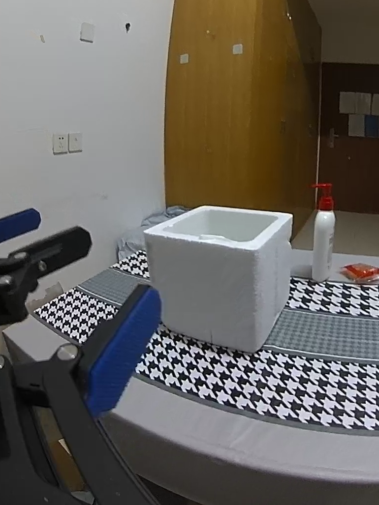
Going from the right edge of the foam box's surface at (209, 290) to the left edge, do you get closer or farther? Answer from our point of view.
farther
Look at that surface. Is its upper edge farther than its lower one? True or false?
false
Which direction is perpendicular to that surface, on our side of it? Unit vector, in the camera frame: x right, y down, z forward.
(-0.52, 0.34, -0.78)
